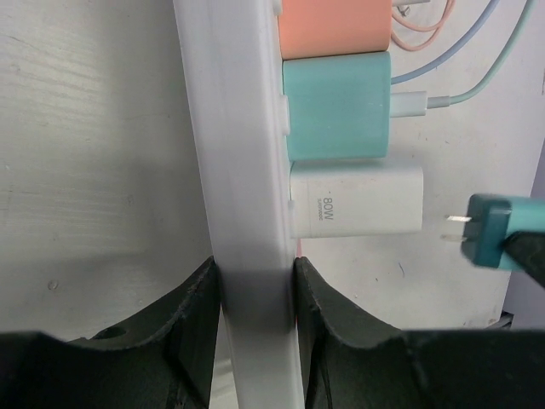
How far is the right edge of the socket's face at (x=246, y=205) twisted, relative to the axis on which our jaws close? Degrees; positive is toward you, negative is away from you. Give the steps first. Normal (right, down, forward): [0.00, 0.27, -0.96]
Line between the fingertips: [1.00, 0.00, 0.00]
Result: 0
